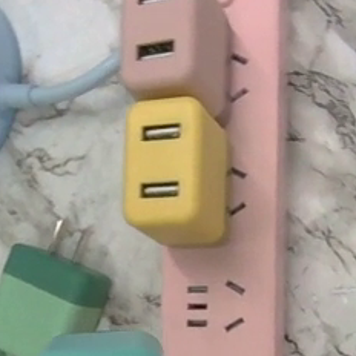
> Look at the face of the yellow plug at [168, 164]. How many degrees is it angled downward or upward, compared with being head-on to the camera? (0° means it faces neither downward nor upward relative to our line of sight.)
Up by 15°
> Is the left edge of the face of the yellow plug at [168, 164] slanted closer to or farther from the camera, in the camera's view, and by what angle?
Farther by 19°
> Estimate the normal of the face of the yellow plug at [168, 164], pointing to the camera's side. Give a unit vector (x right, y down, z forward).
[-0.30, -0.24, -0.92]
